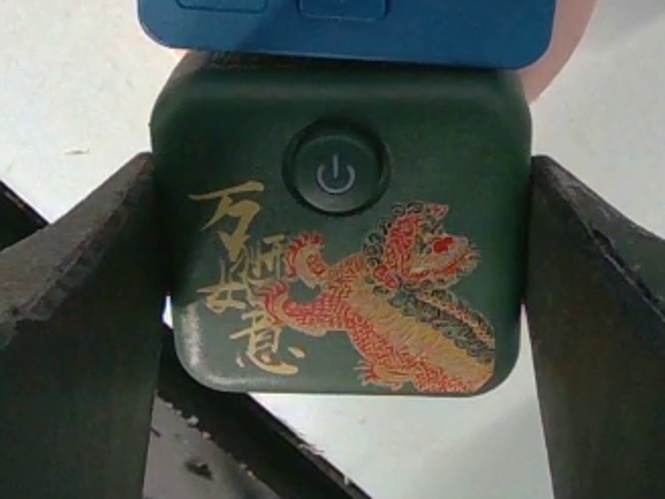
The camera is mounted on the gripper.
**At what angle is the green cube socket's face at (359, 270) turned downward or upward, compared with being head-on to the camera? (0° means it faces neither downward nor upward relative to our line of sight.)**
down by 31°

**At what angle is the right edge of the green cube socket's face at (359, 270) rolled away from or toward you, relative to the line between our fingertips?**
toward by 2°

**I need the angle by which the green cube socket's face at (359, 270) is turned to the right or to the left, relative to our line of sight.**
left by 2°

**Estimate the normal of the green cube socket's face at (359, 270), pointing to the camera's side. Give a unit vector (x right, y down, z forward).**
x=-0.06, y=0.49, z=-0.87

